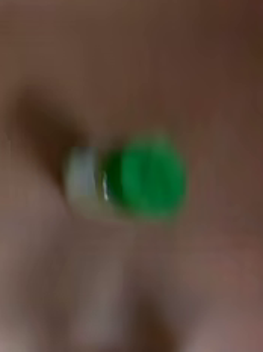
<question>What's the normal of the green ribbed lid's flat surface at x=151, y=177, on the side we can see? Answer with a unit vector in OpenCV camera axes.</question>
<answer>(0.67, 0.04, -0.74)</answer>
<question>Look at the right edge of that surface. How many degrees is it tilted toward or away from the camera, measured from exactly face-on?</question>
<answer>Away by 44 degrees</answer>
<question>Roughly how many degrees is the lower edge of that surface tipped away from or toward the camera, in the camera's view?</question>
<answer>Away by 3 degrees</answer>
